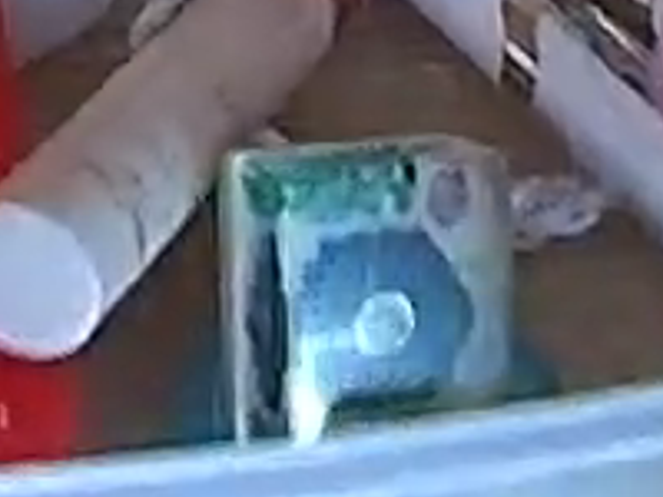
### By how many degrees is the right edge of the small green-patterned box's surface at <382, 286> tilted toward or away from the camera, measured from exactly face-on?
away by 21°

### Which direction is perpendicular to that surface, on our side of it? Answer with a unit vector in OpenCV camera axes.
x=0.34, y=-0.01, z=-0.94

